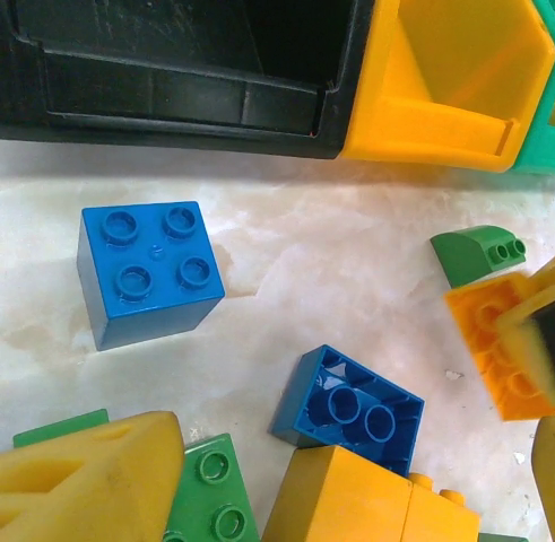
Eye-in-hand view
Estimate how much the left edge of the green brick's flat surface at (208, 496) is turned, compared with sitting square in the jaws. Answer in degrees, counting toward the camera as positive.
33
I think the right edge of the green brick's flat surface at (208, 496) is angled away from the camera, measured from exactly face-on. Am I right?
Yes
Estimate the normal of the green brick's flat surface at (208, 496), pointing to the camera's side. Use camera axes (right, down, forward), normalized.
[0.41, -0.42, -0.81]
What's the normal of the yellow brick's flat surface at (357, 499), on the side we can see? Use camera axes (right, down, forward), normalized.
[0.37, -0.37, -0.85]
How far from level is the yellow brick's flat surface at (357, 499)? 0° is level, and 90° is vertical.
1°
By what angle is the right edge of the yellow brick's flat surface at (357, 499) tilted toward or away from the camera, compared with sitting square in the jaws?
Away from the camera by 31°
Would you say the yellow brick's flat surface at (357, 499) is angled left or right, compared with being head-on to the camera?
Right
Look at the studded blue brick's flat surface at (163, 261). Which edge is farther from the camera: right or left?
The right edge
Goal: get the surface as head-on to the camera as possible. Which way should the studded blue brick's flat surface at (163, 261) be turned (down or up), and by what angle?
Turn it down by 21°
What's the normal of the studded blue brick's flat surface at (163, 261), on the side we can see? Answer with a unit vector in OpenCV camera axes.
[0.38, -0.33, -0.86]
